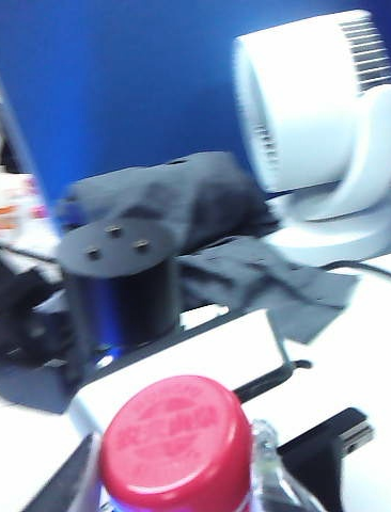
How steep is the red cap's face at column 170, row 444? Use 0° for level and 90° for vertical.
3°.

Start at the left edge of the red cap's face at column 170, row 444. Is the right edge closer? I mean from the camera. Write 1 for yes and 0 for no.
1

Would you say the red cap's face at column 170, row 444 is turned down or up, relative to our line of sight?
Up.

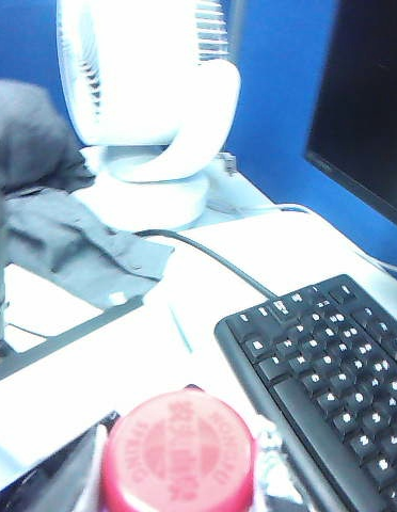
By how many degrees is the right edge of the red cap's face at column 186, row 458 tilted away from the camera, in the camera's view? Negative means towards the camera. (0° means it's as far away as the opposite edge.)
1

